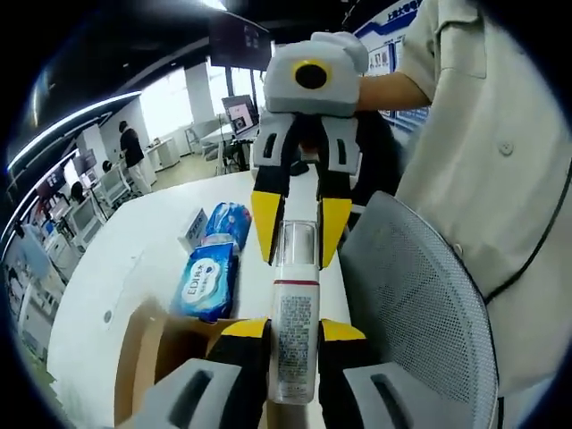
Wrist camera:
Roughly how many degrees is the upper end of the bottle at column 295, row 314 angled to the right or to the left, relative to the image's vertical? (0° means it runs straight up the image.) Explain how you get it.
Ends: upper column 298, row 221; lower column 292, row 404
Result: 2° right
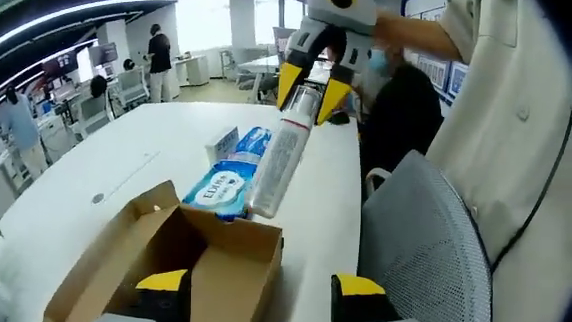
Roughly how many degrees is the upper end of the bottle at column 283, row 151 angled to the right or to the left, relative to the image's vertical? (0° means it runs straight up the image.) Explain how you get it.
Ends: upper column 309, row 88; lower column 256, row 215
Result: 23° right
